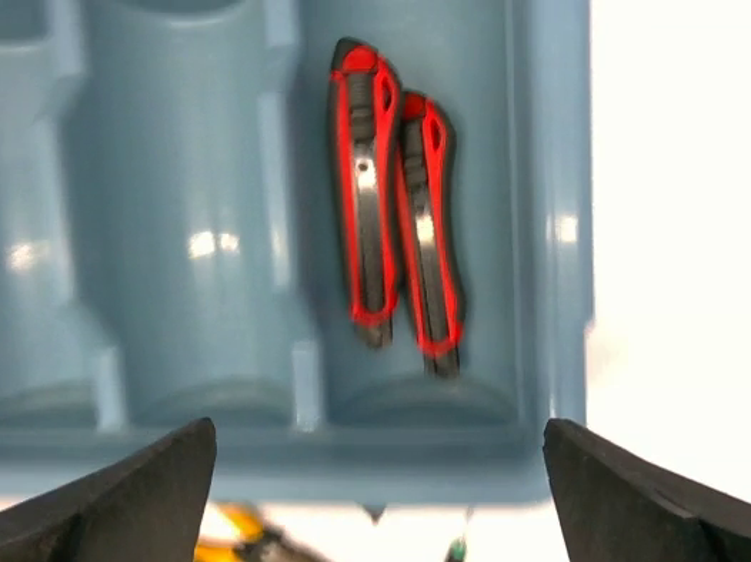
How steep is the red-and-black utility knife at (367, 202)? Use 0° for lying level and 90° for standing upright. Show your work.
Ends: upper (359, 38); lower (375, 347)
Axis, lower to upper (right, down, forward): x=-0.05, y=-0.99, z=-0.09
Up: x=-0.15, y=0.04, z=-0.99
Result: 3°.
